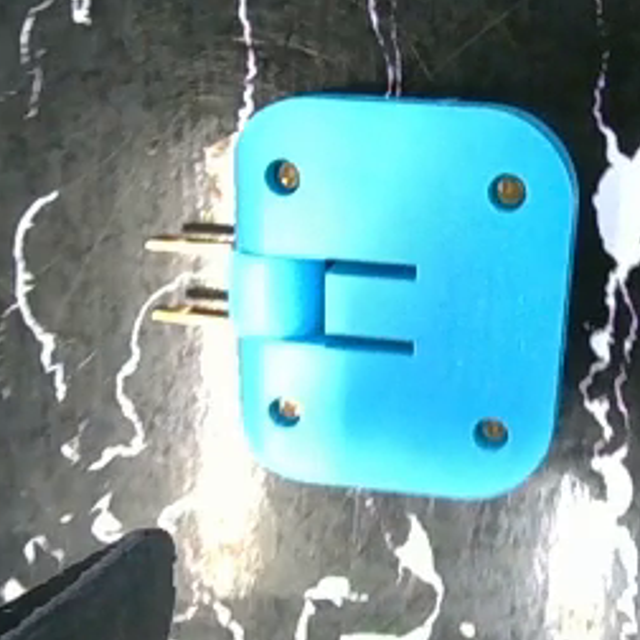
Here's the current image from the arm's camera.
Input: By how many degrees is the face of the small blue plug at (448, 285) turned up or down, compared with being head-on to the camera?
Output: 12° down.
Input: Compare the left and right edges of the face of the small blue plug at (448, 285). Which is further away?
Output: Left.
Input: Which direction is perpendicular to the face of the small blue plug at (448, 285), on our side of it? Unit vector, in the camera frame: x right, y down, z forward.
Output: x=-0.28, y=0.23, z=-0.93
